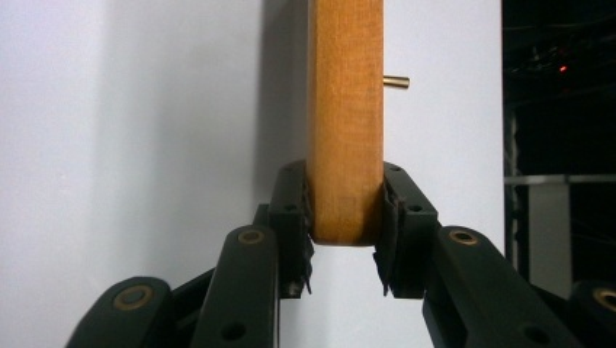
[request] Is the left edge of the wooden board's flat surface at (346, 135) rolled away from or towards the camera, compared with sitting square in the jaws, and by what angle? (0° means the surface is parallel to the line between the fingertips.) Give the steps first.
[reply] Normal (right, down, forward): x=0.05, y=-0.01, z=-1.00
Line between the fingertips: x=1.00, y=0.01, z=0.01
Result: towards the camera by 2°
